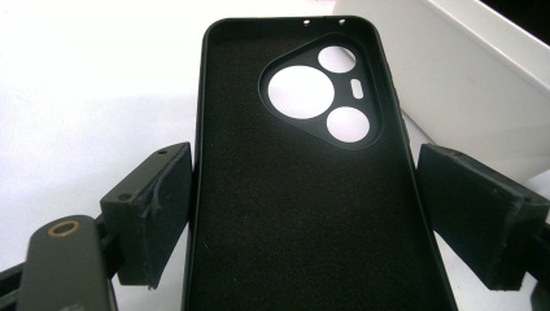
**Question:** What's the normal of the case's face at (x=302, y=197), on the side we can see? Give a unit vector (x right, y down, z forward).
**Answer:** [-0.02, -0.41, -0.91]

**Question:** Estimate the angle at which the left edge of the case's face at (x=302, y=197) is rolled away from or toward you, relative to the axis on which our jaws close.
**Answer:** away by 1 degree

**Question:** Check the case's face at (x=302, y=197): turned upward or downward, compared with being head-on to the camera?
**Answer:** up

